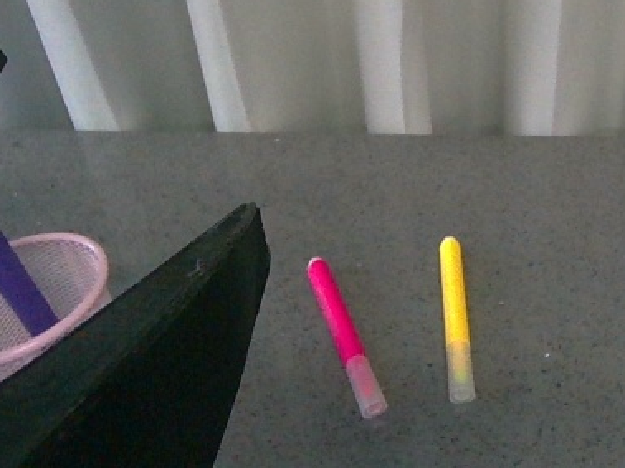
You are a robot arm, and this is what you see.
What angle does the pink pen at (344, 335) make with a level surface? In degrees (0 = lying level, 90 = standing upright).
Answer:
3 deg
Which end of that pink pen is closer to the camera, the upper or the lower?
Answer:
Lower
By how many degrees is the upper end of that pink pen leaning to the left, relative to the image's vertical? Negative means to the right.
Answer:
22
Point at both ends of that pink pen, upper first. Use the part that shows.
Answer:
(313, 258) and (377, 416)
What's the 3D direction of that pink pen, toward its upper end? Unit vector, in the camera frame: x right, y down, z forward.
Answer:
[-0.28, -0.64, 0.71]
